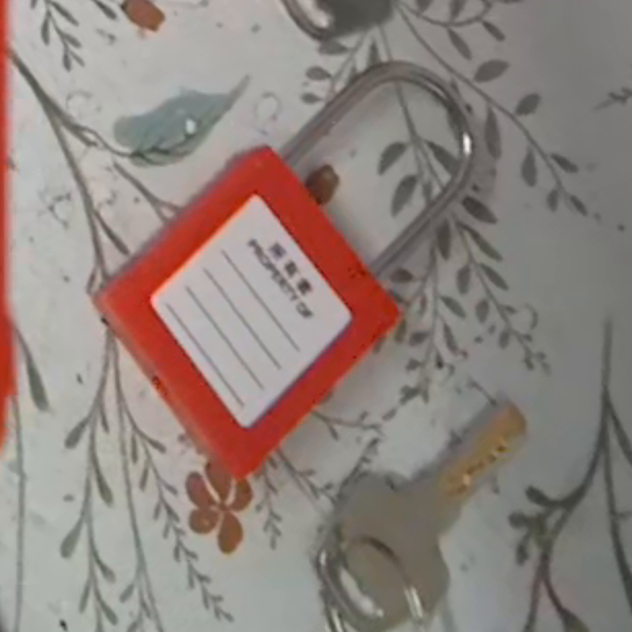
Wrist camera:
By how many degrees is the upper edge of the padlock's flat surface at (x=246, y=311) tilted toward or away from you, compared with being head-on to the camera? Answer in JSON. {"direction": "none", "degrees": 0}
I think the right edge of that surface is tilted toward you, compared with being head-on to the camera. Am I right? no
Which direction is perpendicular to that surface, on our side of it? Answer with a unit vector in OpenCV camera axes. (0.32, 0.00, -0.95)
